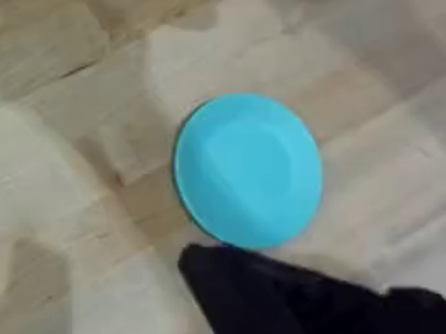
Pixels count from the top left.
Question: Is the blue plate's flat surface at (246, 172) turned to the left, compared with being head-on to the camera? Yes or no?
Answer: no

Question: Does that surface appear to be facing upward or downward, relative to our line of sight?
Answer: up

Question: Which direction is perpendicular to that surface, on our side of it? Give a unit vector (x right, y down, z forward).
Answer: x=0.54, y=-0.19, z=-0.82

